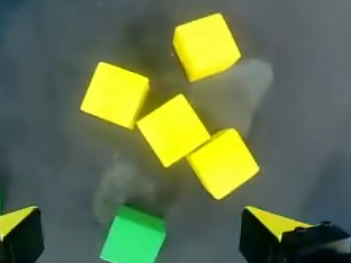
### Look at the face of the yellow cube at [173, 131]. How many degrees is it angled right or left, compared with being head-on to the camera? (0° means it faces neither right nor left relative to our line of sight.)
2 degrees right

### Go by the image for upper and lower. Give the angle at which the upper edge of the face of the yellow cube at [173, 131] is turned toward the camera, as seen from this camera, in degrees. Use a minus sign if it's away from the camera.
-1

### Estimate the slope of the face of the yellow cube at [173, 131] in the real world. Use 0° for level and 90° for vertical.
1 degree

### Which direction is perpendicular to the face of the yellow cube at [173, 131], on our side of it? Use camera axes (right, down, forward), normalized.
x=0.04, y=-0.01, z=-1.00

